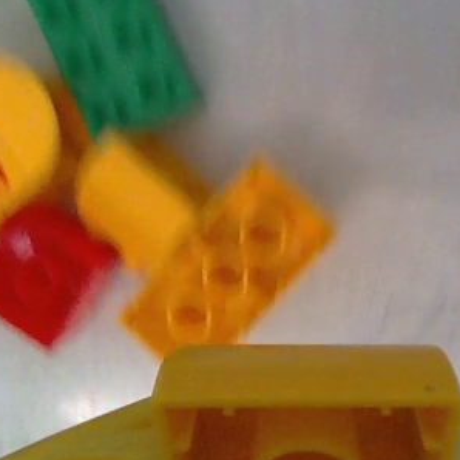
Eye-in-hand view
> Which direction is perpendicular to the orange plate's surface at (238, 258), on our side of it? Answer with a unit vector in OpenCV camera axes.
x=-0.25, y=0.14, z=-0.96
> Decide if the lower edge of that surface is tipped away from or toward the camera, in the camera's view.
away from the camera
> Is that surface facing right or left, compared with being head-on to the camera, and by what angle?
left by 14 deg
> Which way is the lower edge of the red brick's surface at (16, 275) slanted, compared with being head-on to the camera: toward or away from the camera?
away from the camera
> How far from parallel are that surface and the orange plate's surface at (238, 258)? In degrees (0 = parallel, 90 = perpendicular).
7 deg
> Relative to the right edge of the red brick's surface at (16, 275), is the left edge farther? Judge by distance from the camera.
yes
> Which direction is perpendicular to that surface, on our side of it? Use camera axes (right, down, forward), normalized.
x=-0.16, y=0.23, z=-0.96
